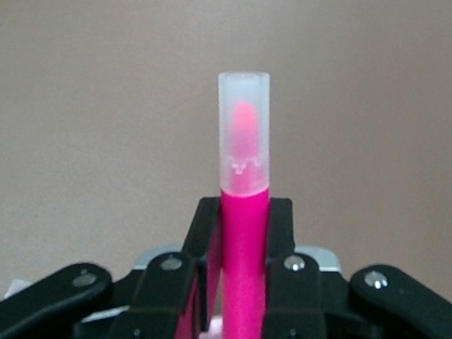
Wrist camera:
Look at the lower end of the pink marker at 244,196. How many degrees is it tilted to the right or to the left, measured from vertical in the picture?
1° left
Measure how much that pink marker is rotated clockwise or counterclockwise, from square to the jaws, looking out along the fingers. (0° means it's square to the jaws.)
2° CW
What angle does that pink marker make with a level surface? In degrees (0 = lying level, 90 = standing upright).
43°
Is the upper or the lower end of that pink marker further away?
Lower
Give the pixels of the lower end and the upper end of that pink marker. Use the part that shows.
241,338 and 246,72
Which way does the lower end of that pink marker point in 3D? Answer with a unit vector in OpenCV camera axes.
(0.00, 0.96, 0.29)
